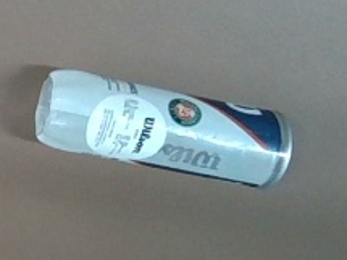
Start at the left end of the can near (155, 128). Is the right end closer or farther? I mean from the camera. farther
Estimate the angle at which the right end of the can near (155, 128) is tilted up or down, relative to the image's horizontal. 12 deg down
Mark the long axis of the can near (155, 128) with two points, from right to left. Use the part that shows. (291, 158) and (37, 102)
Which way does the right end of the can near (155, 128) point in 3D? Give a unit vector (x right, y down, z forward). x=0.91, y=0.20, z=0.37
